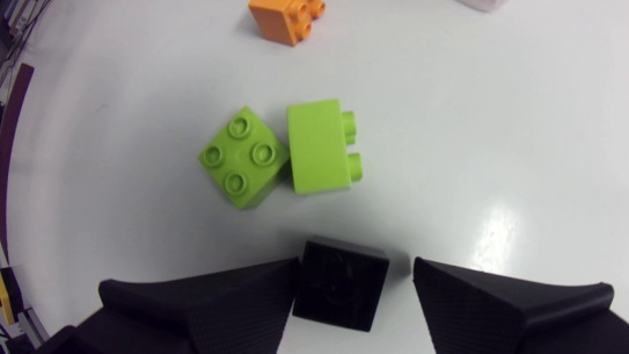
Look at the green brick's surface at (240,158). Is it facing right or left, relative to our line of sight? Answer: left
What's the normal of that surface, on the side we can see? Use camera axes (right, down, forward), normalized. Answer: (-0.15, -0.06, -0.99)
